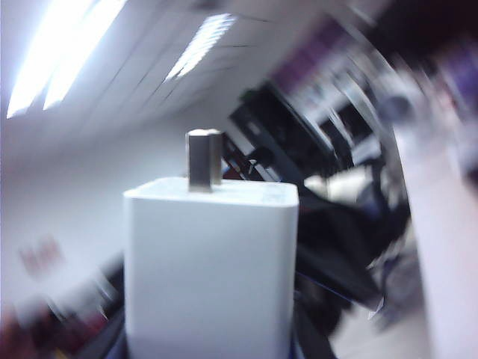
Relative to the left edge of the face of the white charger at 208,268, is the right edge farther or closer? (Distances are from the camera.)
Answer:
Closer.
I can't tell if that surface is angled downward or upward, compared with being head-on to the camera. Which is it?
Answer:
Down.
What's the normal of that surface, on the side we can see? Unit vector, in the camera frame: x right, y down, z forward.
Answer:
(-0.11, 0.14, -0.98)
